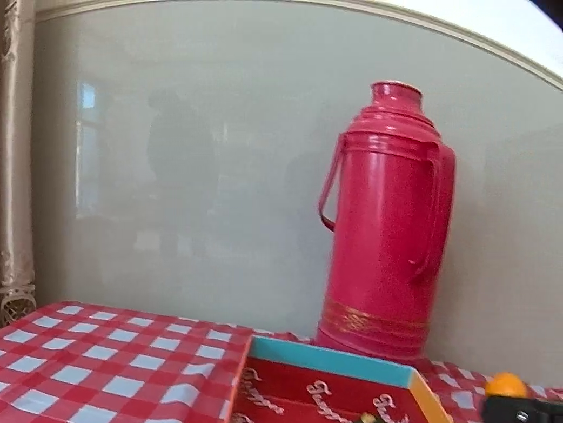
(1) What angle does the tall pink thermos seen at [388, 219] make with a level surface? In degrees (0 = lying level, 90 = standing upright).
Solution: 86 degrees
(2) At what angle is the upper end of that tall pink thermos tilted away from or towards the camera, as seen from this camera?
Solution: away by 3 degrees
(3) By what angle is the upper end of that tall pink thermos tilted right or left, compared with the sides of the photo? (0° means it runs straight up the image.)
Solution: right by 3 degrees
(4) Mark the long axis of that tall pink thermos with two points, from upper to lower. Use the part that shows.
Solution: [385, 79] and [371, 358]
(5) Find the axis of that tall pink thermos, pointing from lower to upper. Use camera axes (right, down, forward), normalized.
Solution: (0.06, -1.00, 0.03)
